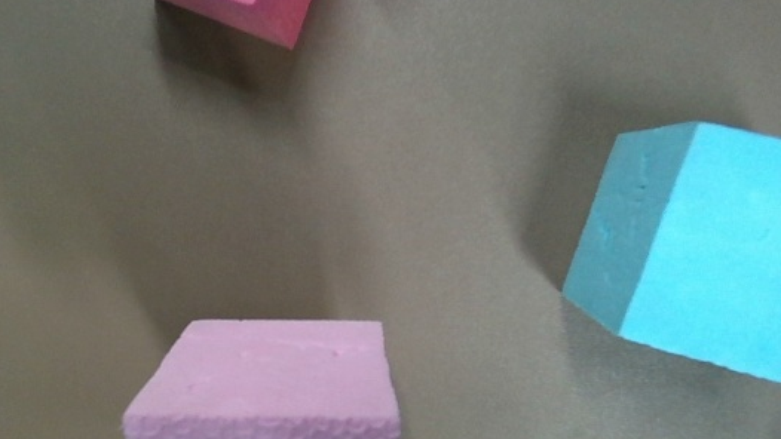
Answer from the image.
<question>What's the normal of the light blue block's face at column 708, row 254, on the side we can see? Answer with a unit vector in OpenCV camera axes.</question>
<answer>x=-0.02, y=0.06, z=-1.00</answer>
